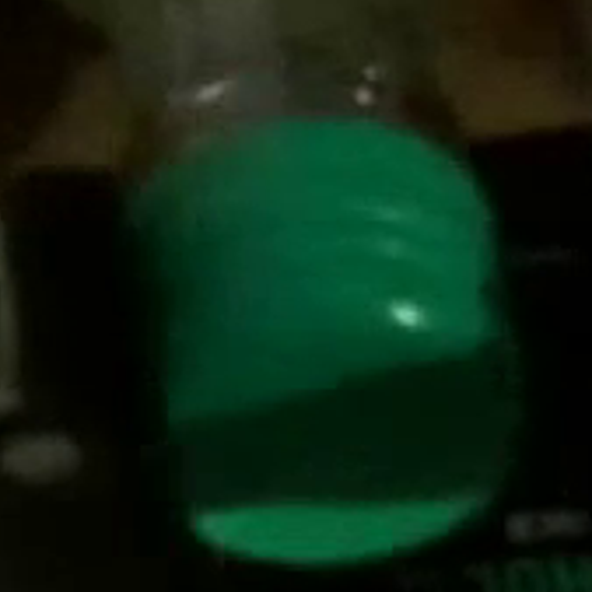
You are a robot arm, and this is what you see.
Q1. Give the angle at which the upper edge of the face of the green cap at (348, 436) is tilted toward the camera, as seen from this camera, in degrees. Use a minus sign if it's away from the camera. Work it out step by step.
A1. Normal (right, down, forward): (0.10, 0.41, -0.91)
Result: 27

